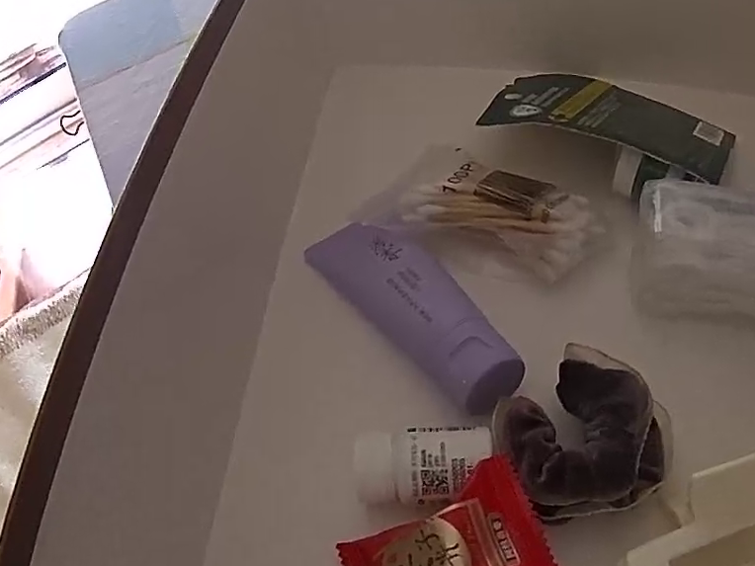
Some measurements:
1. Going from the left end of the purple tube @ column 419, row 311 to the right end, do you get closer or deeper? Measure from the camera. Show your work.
Ends: right column 508, row 397; left column 327, row 226
Axis, left to right (right, down, forward): x=0.54, y=0.51, z=-0.67
Result: closer
